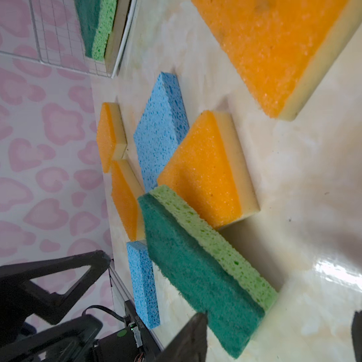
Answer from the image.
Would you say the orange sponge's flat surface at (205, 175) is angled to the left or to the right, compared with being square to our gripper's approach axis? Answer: to the left
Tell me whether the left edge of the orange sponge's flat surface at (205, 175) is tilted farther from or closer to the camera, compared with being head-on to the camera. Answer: farther from the camera
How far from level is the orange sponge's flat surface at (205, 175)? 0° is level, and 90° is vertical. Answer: 2 deg
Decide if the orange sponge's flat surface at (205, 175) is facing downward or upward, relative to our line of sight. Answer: downward
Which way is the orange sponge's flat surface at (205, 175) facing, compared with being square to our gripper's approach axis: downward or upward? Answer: upward
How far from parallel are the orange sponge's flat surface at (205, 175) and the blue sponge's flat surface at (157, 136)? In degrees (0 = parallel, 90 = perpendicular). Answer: 2 deg
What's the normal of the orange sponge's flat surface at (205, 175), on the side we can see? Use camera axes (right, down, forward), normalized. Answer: (-0.91, 0.09, -0.41)
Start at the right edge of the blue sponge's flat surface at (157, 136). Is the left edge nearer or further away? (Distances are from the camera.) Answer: further away
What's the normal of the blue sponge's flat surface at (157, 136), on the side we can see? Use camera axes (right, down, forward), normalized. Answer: (-0.92, 0.10, -0.38)
